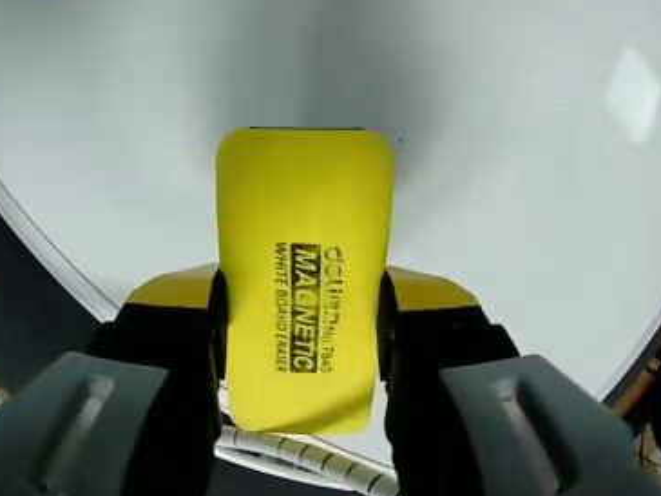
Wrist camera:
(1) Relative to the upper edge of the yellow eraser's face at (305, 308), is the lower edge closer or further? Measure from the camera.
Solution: Further
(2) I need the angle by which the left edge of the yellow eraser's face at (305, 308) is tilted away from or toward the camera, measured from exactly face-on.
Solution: 0°
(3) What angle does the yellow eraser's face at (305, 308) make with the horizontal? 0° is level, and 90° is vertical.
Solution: 4°
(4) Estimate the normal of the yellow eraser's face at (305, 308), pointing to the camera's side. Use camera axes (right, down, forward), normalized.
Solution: x=0.07, y=0.27, z=-0.96
